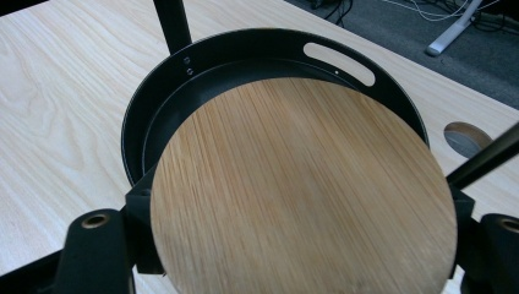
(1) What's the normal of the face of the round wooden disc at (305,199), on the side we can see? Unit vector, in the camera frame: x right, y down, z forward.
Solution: (0.01, -0.52, -0.86)
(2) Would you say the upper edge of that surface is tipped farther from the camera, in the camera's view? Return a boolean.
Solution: true
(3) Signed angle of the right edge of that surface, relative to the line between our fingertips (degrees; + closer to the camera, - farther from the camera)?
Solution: 0
